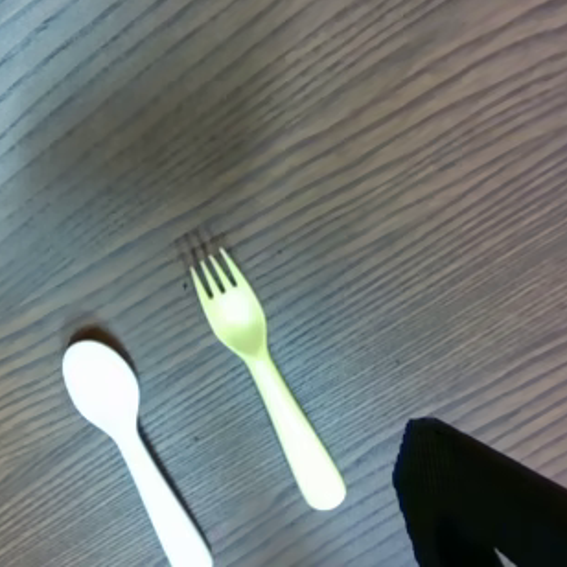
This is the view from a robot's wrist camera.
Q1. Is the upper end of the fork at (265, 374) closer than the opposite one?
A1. Yes.

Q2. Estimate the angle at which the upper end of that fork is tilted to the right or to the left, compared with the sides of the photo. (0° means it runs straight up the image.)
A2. Left by 27°.

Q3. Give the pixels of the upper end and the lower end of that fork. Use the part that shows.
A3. (205, 256) and (334, 507)

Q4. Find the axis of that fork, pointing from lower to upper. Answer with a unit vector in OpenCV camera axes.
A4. x=-0.38, y=-0.82, z=-0.43

